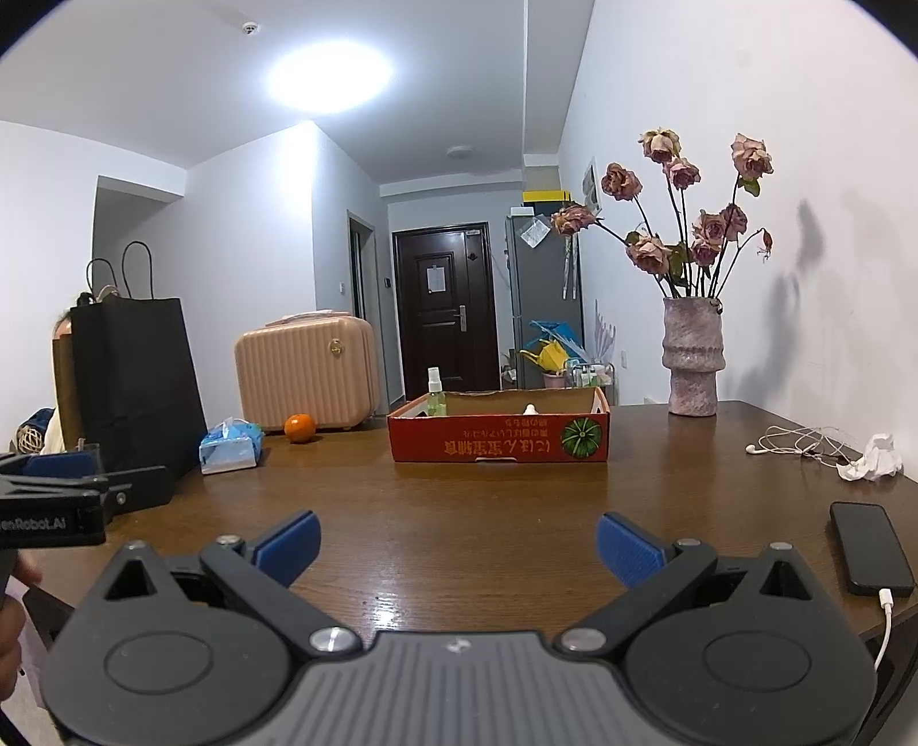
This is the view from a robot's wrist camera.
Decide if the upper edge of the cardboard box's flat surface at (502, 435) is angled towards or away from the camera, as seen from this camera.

Towards

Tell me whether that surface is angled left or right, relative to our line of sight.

Left

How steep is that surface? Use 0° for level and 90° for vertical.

88 deg

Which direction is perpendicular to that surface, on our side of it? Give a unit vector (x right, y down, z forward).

(-0.24, 0.17, -0.96)

